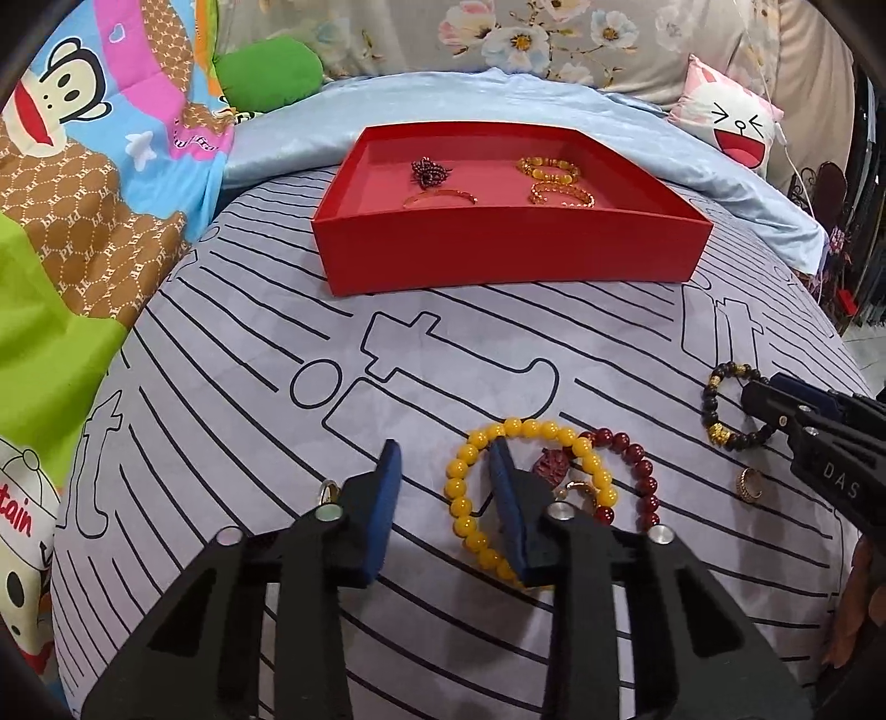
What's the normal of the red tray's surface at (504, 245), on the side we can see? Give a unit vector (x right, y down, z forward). (0.09, 0.79, -0.61)
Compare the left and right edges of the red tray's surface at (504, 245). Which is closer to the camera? the left edge
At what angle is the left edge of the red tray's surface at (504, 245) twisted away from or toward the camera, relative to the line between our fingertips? toward the camera by 5°
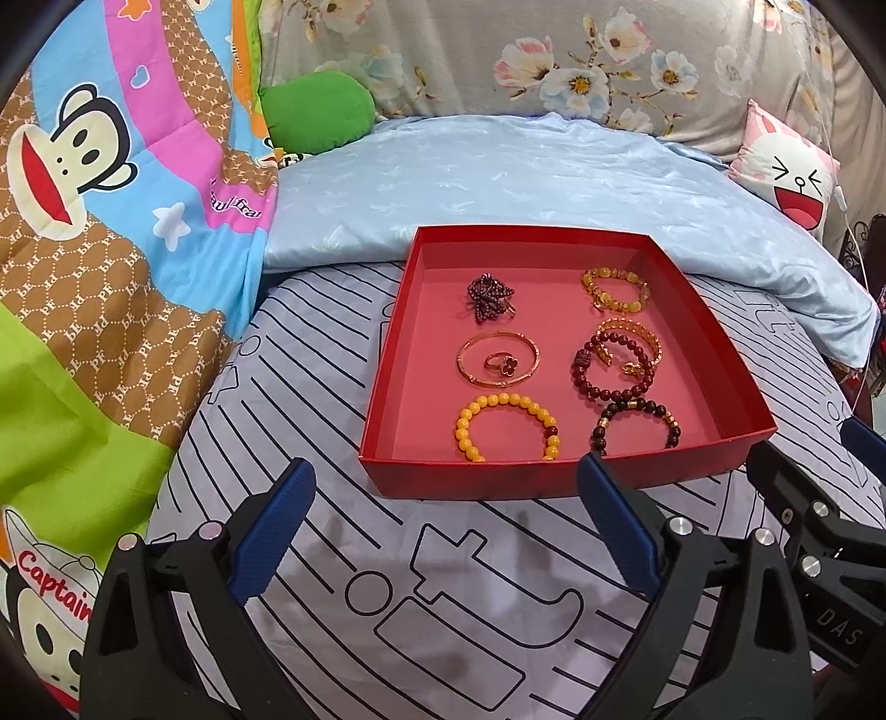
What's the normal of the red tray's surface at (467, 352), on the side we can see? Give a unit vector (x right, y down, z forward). (-0.08, -0.68, -0.73)
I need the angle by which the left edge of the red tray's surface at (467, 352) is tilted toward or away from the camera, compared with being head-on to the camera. away from the camera by 2°
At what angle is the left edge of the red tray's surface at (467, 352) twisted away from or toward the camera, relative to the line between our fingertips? away from the camera by 5°
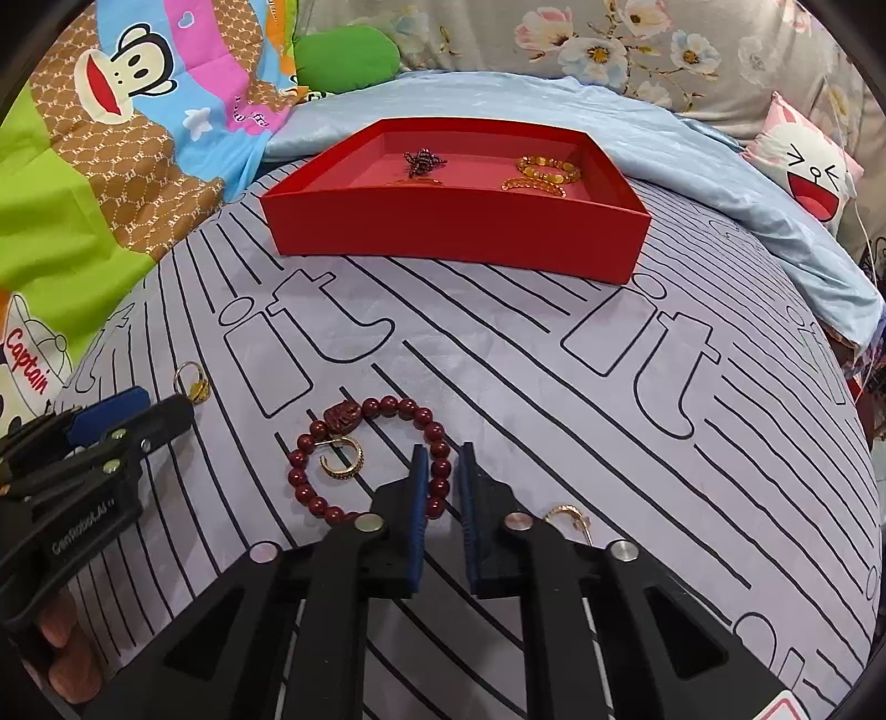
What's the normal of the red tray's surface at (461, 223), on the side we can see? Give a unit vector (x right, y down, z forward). (-0.19, 0.78, -0.59)
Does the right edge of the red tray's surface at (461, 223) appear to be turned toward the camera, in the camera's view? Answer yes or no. yes
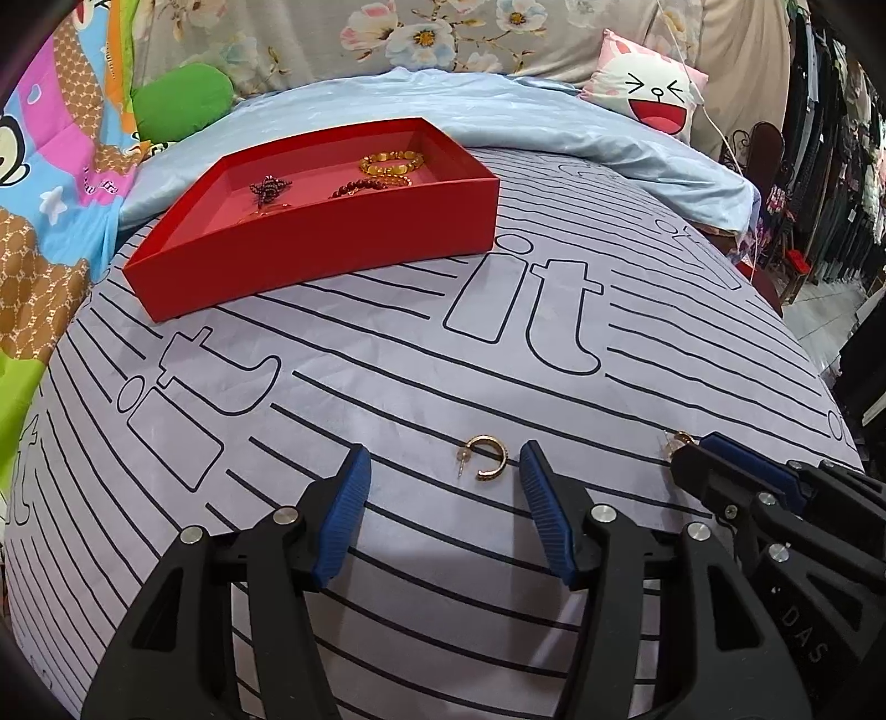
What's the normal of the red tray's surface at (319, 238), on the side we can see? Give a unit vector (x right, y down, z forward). (0.24, 0.77, -0.59)
